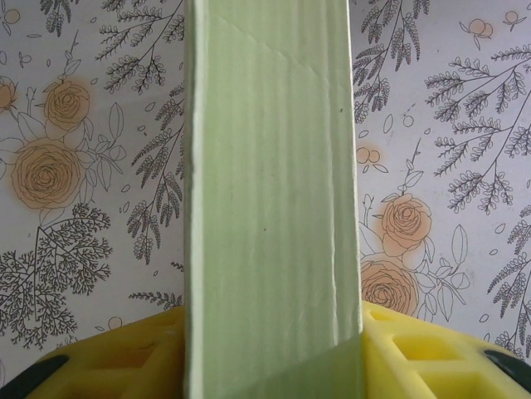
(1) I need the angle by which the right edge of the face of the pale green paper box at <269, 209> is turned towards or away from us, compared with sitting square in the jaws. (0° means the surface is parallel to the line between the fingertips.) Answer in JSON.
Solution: {"direction": "away", "degrees": 7}
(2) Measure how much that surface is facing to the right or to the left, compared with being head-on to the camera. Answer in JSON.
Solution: {"direction": "right", "degrees": 7}
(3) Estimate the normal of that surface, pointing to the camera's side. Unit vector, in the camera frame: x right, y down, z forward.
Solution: [0.11, -0.14, -0.99]
